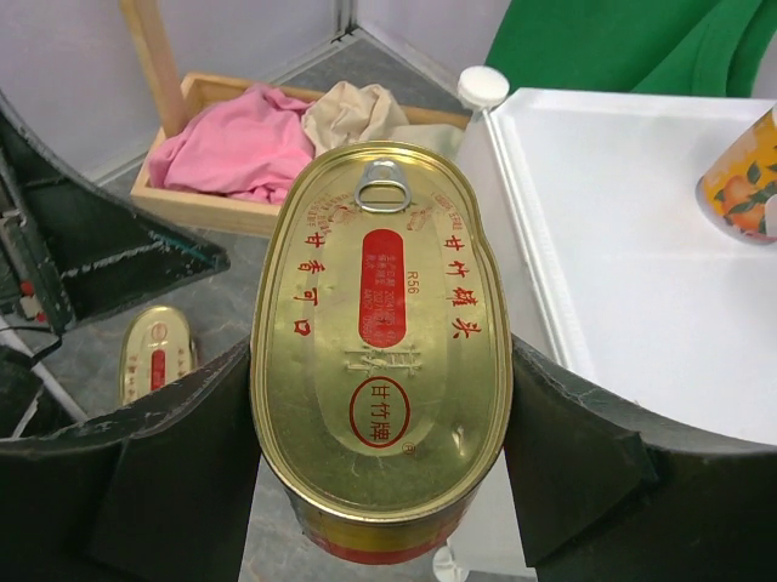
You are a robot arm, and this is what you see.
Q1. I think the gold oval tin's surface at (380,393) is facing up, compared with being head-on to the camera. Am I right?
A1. Yes

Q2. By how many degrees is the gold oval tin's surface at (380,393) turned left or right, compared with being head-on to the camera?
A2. 2 deg right

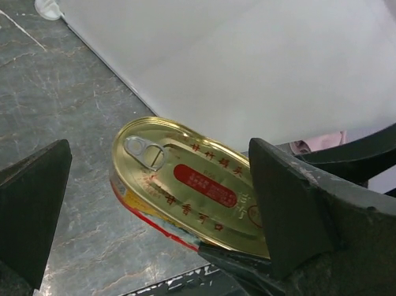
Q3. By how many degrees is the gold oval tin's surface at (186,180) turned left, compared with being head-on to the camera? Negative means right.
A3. -16

